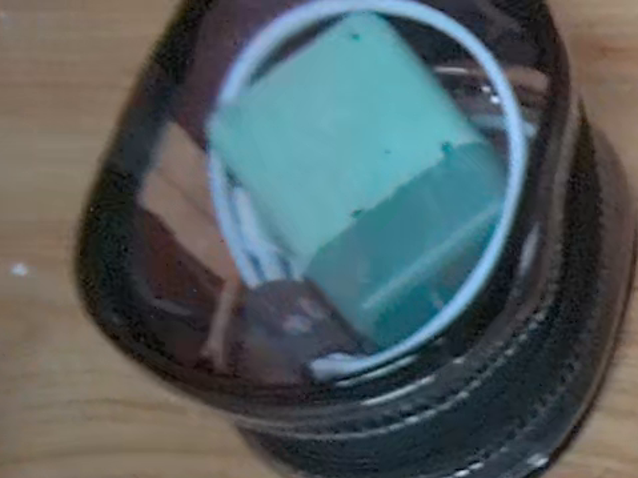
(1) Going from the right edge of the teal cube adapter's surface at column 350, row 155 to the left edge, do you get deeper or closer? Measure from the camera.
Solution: Deeper.
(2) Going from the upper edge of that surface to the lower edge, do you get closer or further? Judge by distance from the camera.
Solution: Closer.
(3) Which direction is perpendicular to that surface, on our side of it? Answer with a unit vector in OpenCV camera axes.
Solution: (-0.55, -0.46, -0.69)
